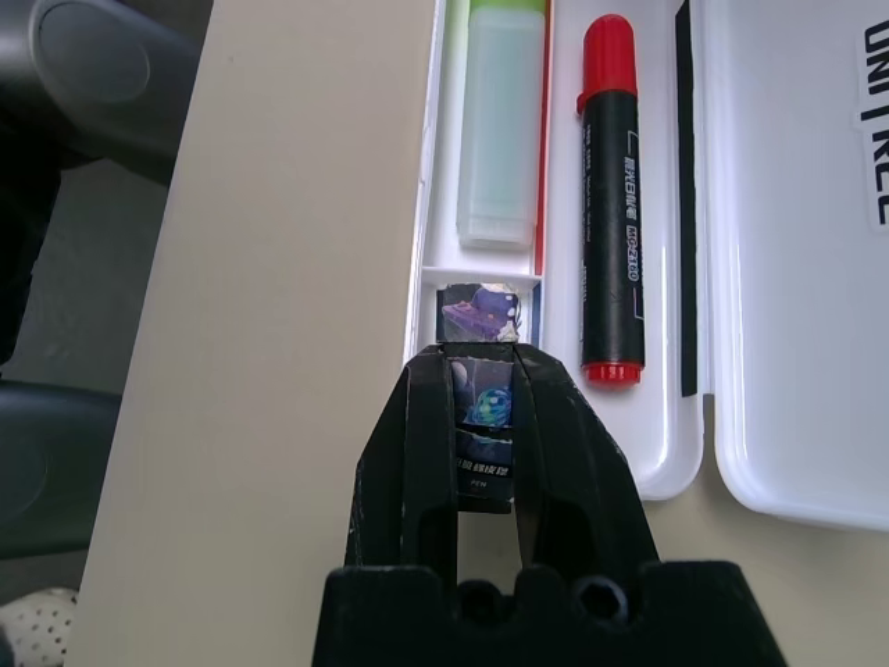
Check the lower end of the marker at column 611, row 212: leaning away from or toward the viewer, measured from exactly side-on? Toward the viewer.
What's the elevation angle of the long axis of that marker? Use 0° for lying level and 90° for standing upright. 0 degrees.
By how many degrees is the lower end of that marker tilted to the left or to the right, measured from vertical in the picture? 1 degree to the right.
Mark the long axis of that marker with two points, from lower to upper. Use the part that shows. column 614, row 388 and column 608, row 15
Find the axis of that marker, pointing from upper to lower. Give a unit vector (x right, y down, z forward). (-0.05, 0.98, -0.21)
